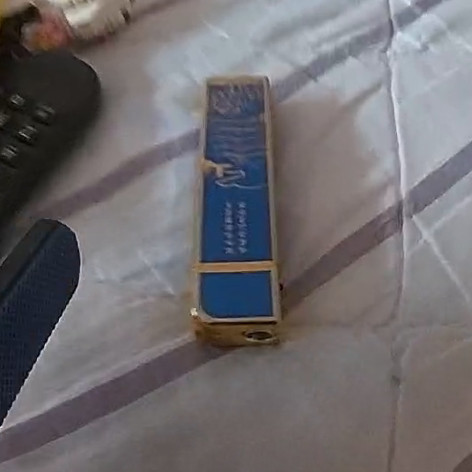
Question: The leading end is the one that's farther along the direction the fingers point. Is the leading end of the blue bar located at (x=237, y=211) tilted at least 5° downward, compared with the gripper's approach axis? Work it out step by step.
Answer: Ends: upper (x=240, y=75); lower (x=238, y=346)
Axis, lower to upper (right, down, forward): [0.01, -0.87, 0.50]
Fingers: [0.11, -0.53, 0.84]
Result: No

